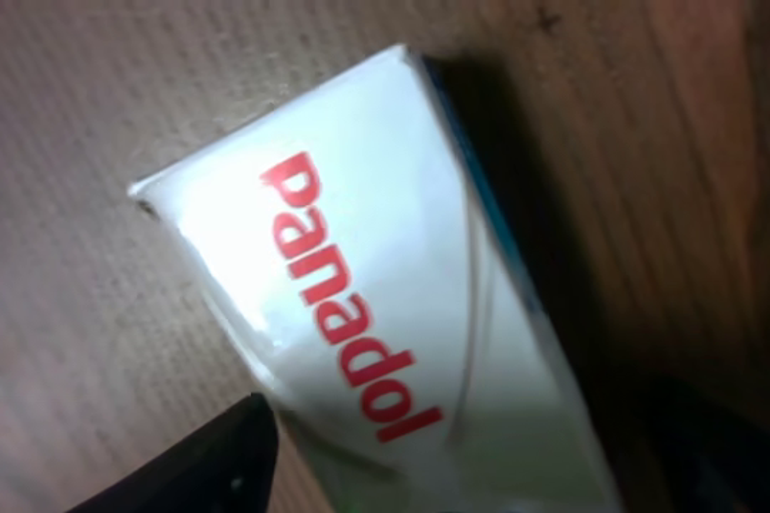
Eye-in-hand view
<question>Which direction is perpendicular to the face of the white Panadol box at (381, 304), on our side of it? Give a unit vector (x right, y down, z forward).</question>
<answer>x=-0.21, y=0.24, z=-0.95</answer>
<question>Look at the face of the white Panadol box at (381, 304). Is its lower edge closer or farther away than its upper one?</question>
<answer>farther away</answer>
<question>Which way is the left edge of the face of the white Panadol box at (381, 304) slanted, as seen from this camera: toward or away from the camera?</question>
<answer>away</answer>
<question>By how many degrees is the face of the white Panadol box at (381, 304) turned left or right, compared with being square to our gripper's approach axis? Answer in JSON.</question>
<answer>{"direction": "left", "degrees": 4}</answer>
